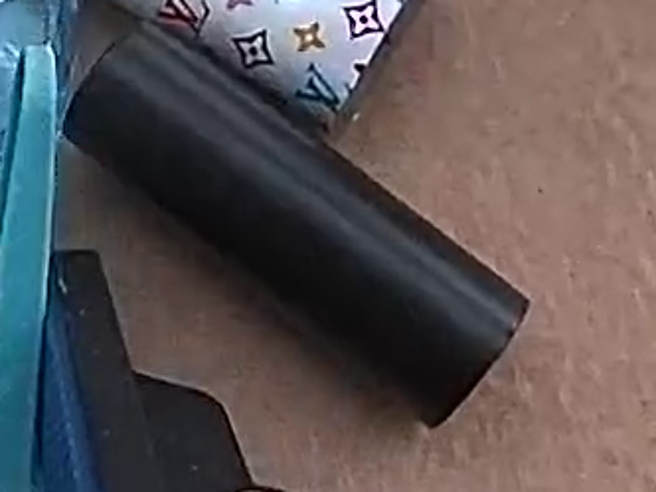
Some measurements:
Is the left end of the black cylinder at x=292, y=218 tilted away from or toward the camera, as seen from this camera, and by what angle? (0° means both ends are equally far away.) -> 2° away.
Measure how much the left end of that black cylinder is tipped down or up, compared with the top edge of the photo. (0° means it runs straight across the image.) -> 37° up.
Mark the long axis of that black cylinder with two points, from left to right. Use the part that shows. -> x=92, y=66 and x=489, y=369
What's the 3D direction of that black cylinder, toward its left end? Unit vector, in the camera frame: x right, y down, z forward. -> (-0.80, -0.61, 0.00)
